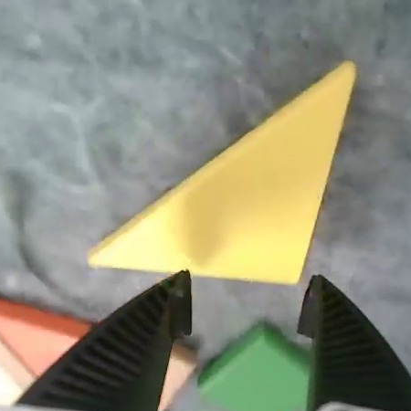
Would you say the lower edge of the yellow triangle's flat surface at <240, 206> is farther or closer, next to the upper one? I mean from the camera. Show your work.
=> Normal (right, down, forward): [-0.06, 0.46, -0.89]
Result: farther
